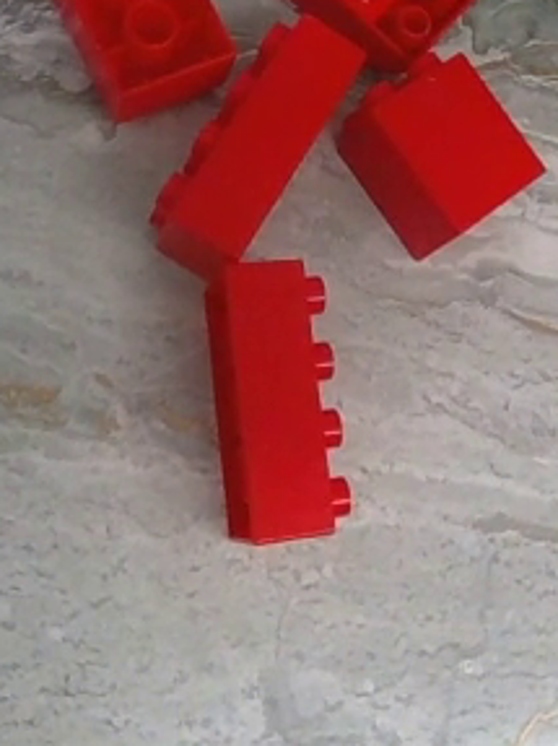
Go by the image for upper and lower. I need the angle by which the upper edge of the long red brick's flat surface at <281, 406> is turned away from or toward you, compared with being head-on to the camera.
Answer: away by 4°
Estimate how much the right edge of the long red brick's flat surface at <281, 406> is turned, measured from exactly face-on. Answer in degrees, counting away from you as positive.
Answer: 10
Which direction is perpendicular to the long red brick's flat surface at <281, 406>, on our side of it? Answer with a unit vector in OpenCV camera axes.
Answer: (0.17, -0.10, -0.98)
